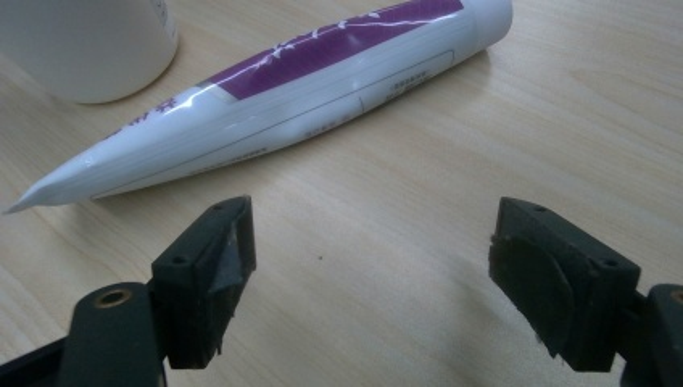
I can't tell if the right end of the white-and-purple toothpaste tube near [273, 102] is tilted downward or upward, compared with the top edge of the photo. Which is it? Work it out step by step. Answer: Ends: right [510, 5]; left [8, 212]
Result: upward
